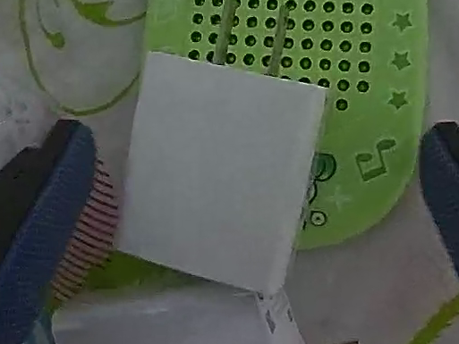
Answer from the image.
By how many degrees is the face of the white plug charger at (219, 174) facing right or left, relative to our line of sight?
16° left

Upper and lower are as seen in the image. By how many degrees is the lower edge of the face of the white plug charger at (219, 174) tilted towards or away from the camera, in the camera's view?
7° away

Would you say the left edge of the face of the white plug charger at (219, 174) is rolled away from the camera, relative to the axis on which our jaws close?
Yes

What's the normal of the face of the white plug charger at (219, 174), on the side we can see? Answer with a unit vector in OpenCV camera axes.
[-0.25, 0.11, -0.96]

